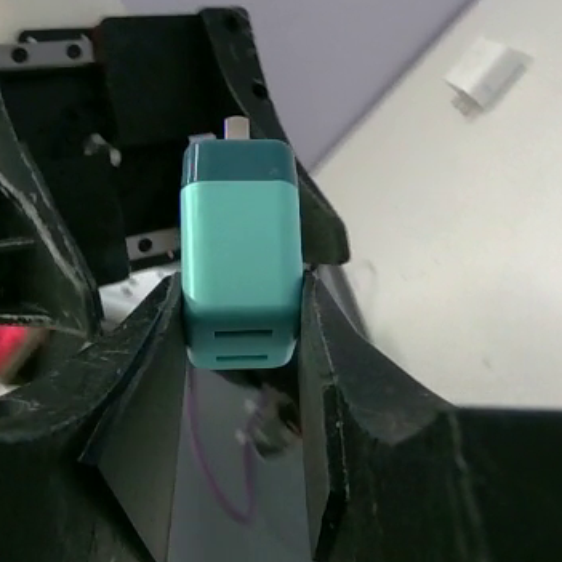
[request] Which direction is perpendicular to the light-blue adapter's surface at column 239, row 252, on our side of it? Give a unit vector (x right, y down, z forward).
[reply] [0.11, -0.28, -0.95]
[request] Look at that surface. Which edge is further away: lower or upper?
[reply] the upper edge
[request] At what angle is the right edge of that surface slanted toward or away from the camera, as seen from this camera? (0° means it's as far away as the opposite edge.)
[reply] away from the camera by 3 degrees
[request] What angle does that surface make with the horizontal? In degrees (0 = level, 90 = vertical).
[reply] 57 degrees
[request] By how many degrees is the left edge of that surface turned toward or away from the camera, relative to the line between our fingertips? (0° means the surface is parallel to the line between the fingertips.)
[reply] toward the camera by 6 degrees
